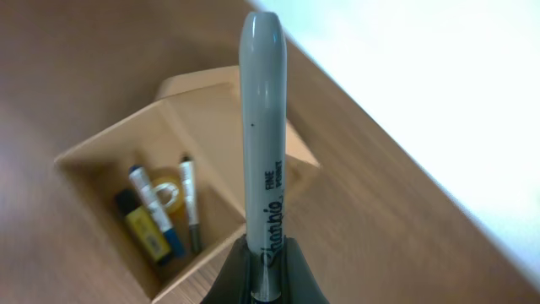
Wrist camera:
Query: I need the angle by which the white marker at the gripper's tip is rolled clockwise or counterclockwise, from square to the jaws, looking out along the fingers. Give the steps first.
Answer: Ends: upper (265, 13); lower (264, 302)
Axis, lower to upper (right, down, forward): (0.01, -0.96, -0.29)
Fingers: (0.00, -0.42, 0.91)
Result: 0 degrees
